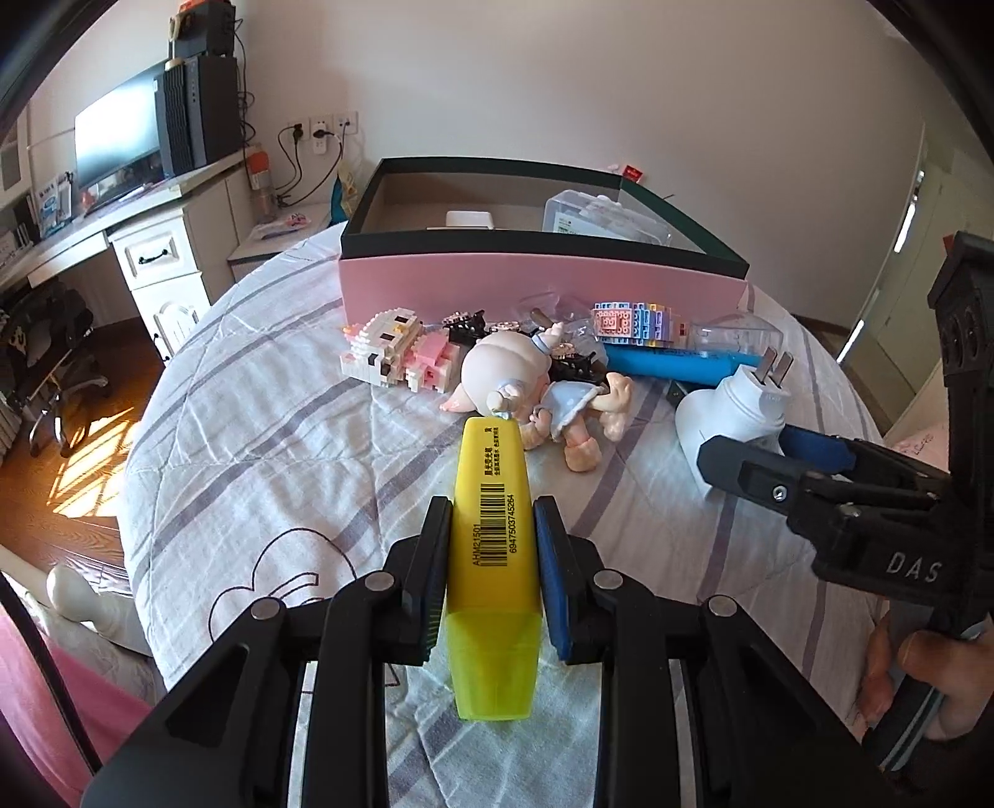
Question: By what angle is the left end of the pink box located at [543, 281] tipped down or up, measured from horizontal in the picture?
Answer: Up by 2°.

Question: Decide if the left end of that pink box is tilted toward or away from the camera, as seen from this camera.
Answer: Toward.

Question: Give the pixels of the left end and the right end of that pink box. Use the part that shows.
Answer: [340, 288] and [745, 299]

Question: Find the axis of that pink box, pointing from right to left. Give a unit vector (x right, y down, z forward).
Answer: [-0.98, 0.06, -0.18]

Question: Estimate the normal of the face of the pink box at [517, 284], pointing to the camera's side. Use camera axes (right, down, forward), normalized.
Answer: [0.16, 0.71, -0.69]

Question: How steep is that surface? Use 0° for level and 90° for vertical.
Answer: 88°.

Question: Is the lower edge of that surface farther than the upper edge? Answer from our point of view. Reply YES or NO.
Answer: YES

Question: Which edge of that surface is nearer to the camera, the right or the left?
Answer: Left.

